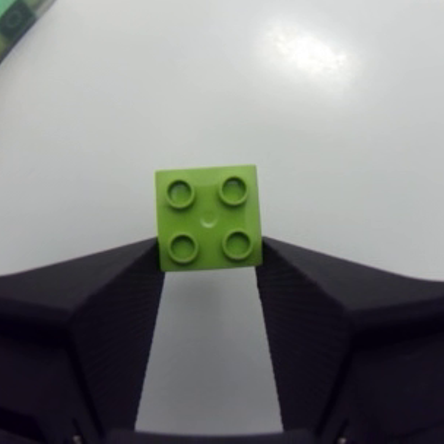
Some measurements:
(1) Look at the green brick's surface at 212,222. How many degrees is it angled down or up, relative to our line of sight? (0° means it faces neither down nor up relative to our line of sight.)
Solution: 2° up
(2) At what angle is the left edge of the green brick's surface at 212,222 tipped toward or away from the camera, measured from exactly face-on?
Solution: 1° toward
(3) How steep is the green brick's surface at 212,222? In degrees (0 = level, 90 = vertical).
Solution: 5°
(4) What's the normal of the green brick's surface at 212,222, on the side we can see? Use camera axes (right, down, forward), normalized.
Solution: x=0.04, y=-0.04, z=-1.00
